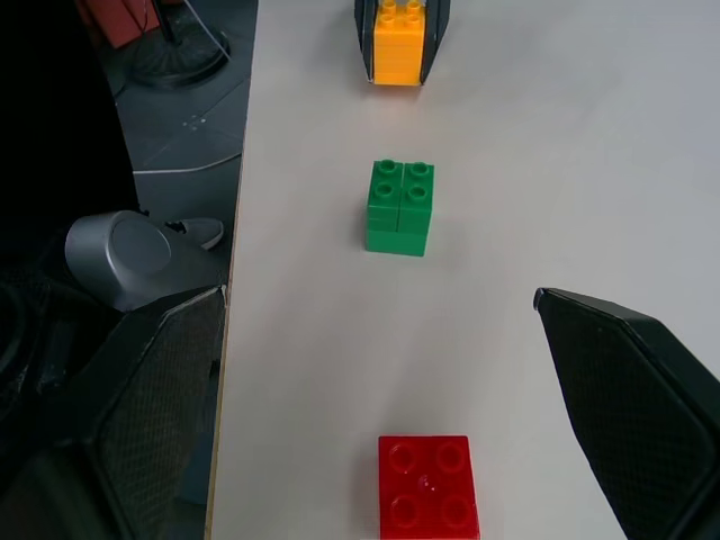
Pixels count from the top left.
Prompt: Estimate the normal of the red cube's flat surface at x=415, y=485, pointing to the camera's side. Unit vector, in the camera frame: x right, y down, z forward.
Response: x=0.03, y=-0.47, z=-0.88

